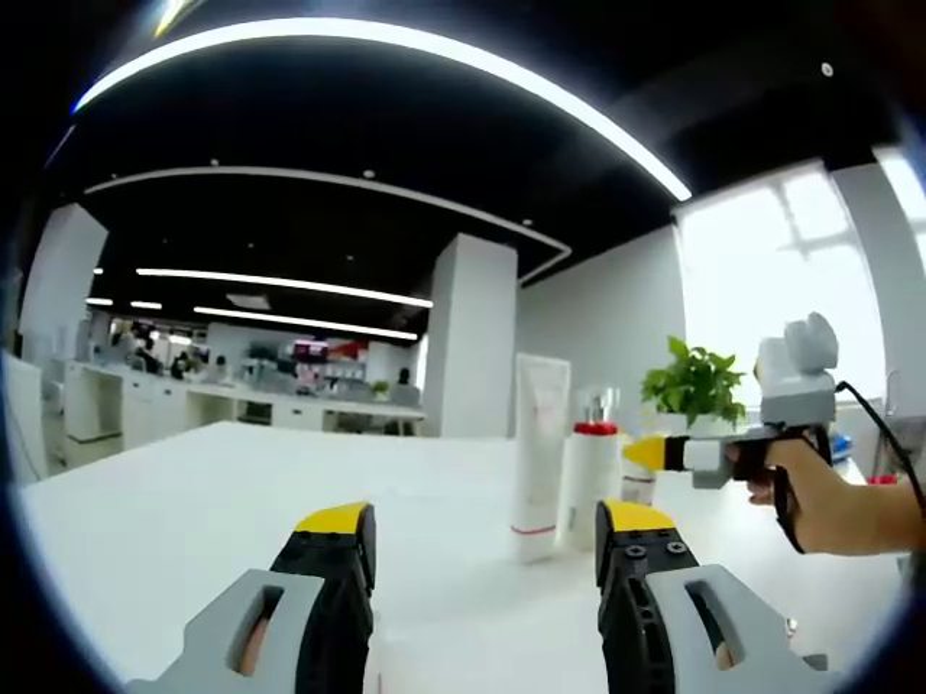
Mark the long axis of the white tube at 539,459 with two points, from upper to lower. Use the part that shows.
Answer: 545,355 and 527,562
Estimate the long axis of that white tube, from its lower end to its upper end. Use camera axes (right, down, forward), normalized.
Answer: [0.08, -0.98, 0.20]
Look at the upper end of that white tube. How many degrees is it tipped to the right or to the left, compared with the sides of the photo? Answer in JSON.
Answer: {"direction": "right", "degrees": 5}
